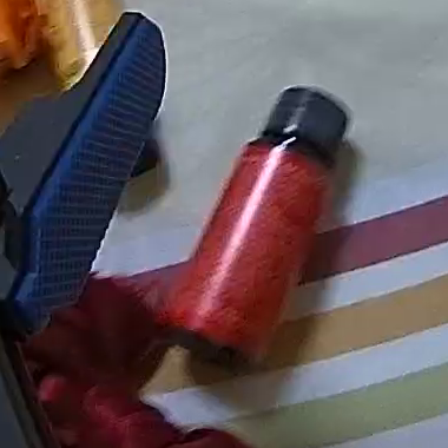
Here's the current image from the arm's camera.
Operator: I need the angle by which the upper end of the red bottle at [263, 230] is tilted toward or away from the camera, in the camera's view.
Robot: 20° away from the camera
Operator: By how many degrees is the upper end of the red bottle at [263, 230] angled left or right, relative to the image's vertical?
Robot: 25° right
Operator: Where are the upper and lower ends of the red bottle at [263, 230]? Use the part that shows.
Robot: [327, 93] and [198, 364]
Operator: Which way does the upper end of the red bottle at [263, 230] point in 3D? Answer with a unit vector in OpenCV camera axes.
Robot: x=0.43, y=-0.85, z=0.31
